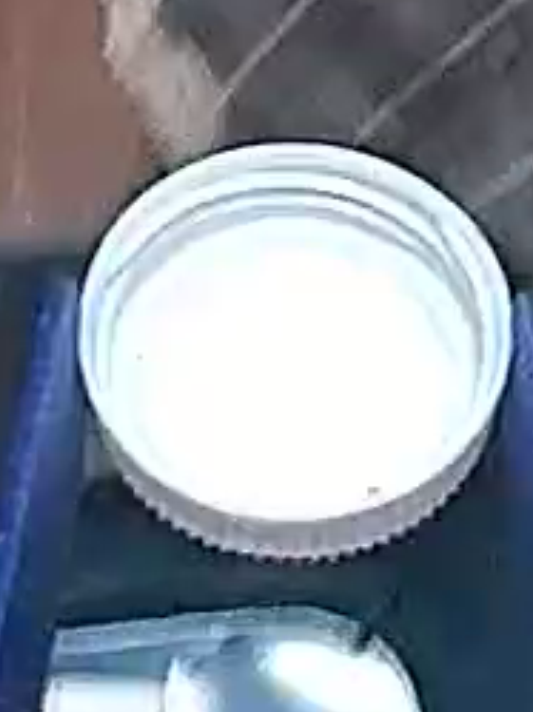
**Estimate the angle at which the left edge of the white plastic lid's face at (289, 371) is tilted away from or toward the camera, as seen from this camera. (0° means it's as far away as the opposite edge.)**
Toward the camera by 4°.

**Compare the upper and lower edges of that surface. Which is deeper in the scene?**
The upper edge.

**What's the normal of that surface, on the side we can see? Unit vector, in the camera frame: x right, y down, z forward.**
[0.06, -0.22, -0.97]

